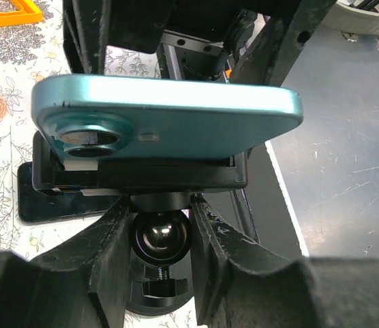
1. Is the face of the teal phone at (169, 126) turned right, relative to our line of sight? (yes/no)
Yes
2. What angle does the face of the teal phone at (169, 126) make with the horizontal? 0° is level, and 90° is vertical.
80°
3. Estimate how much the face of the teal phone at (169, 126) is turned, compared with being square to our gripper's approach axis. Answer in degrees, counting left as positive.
-5
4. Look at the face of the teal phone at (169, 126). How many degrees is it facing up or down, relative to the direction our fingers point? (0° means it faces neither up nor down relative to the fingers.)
Down by 25°
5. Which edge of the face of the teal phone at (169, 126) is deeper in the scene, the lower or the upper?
Lower
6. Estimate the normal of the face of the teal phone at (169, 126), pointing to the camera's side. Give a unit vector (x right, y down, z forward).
x=0.10, y=0.96, z=-0.26
